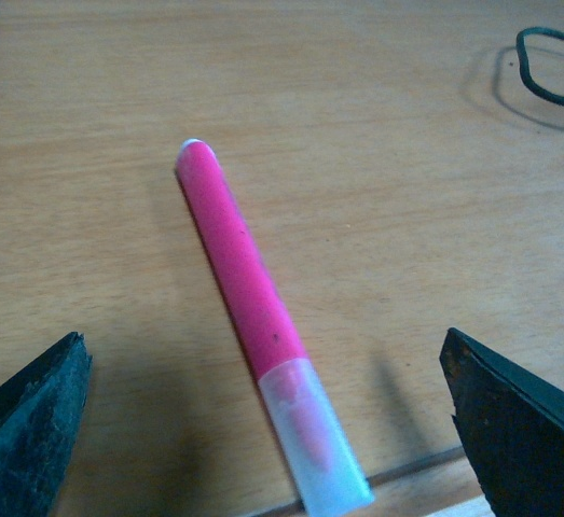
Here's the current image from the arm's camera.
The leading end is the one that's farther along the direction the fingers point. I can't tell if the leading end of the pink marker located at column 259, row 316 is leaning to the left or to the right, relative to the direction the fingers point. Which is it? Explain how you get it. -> Ends: upper column 185, row 141; lower column 344, row 514
Axis, lower to upper (right, down, forward): (-0.38, -0.76, 0.53)
Fingers: (-0.13, -0.49, 0.86)
Result: to the left
